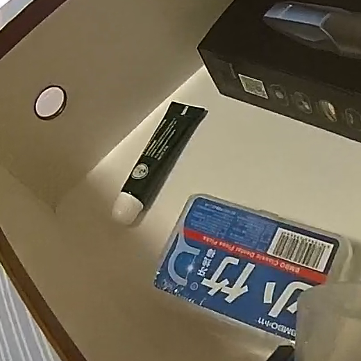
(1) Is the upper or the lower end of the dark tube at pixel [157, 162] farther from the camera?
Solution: the upper end
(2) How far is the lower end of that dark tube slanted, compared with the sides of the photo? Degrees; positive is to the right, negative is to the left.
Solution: -30
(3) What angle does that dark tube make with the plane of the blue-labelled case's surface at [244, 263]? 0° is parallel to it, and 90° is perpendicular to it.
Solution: 5°
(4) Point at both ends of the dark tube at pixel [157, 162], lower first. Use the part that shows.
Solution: [123, 224] and [193, 101]
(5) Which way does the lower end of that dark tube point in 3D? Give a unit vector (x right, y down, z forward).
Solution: x=-0.43, y=0.80, z=-0.42
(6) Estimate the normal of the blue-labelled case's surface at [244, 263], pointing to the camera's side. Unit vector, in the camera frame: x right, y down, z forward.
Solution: x=-0.37, y=-0.50, z=-0.79
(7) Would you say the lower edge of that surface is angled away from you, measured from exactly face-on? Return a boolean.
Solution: false
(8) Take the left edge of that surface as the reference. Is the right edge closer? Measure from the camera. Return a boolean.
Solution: true
